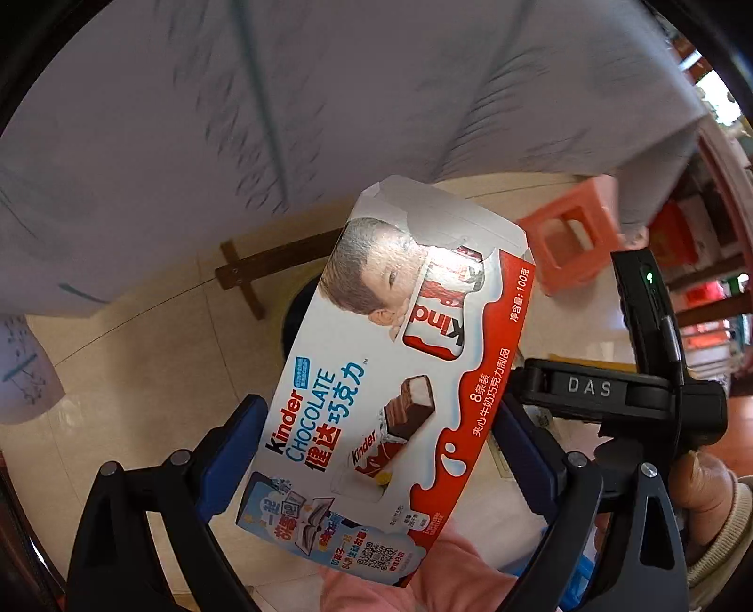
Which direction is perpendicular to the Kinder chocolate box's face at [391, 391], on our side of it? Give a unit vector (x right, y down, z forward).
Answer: [0.01, -0.22, -0.98]
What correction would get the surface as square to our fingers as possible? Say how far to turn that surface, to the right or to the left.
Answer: Turn it to the right by 1 degree.
